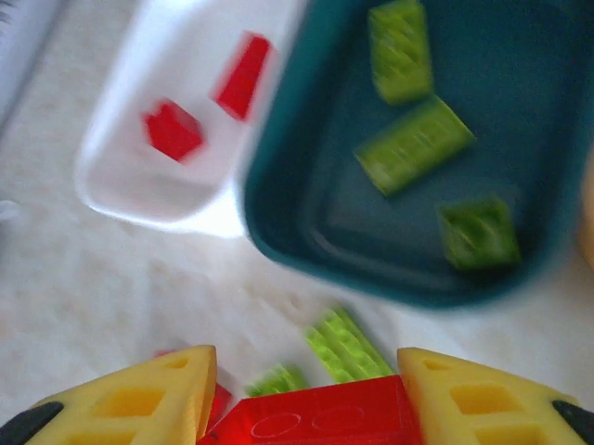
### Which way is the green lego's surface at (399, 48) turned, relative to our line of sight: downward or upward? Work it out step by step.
Normal (right, down, forward): [-0.44, -0.25, -0.86]
Result: Upward

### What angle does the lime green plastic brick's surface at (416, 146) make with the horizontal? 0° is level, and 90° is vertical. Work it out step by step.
Normal (right, down, forward): [-0.42, -0.25, -0.87]
Up: [-0.42, -0.27, -0.87]
Result: 1 deg

